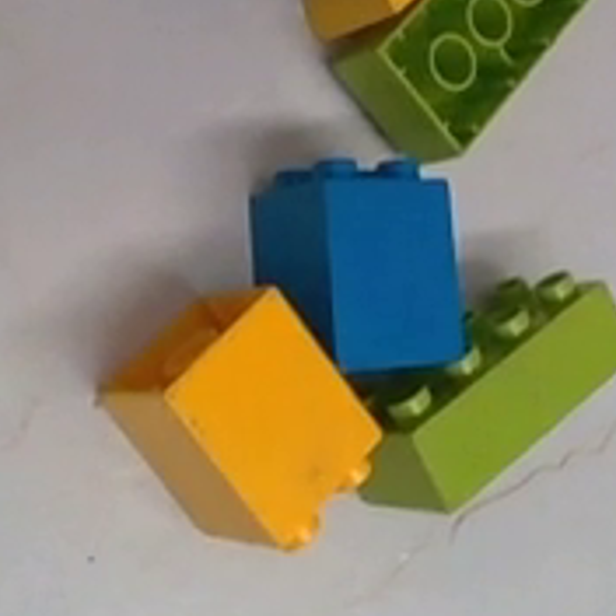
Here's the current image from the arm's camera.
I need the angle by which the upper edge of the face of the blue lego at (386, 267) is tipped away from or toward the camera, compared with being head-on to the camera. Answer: away from the camera by 4 degrees
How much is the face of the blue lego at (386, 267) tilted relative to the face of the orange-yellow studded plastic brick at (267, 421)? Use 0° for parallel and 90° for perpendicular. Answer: 1 degree
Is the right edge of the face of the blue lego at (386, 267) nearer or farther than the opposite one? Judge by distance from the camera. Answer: farther
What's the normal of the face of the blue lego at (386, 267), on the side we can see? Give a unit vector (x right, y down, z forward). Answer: (0.50, -0.03, -0.86)
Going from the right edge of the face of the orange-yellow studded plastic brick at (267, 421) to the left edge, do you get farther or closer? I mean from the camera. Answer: closer
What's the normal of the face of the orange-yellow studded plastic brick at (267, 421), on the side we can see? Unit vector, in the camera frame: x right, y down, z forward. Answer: (0.49, -0.02, -0.87)
